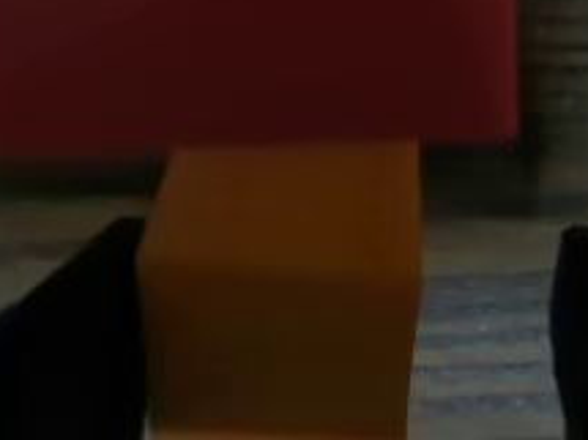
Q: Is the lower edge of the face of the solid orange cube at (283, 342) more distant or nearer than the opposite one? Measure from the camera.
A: more distant
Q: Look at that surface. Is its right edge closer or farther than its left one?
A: closer
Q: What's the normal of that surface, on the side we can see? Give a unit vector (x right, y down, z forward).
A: (-0.10, 0.57, -0.82)
